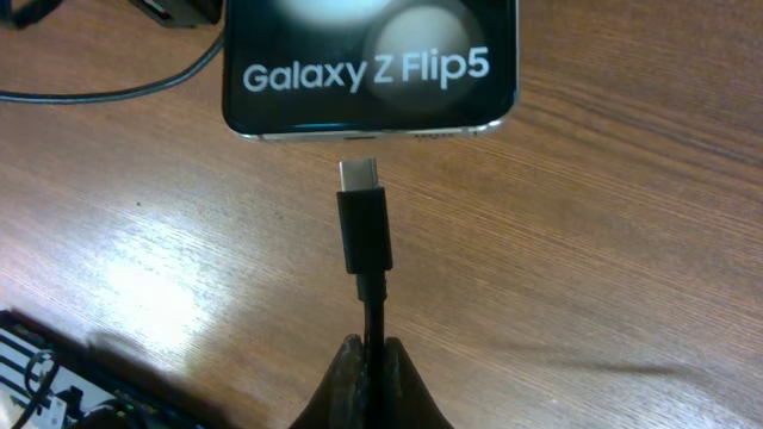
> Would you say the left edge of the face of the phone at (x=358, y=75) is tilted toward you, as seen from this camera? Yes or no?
No
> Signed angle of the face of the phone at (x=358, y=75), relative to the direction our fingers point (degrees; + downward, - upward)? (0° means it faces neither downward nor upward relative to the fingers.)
-27
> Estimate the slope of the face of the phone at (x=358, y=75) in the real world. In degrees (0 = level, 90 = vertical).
6 degrees
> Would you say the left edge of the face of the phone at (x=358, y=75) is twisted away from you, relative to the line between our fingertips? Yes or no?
Yes
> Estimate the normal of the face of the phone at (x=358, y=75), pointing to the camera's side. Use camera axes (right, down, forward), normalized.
[-0.18, -0.04, -0.98]
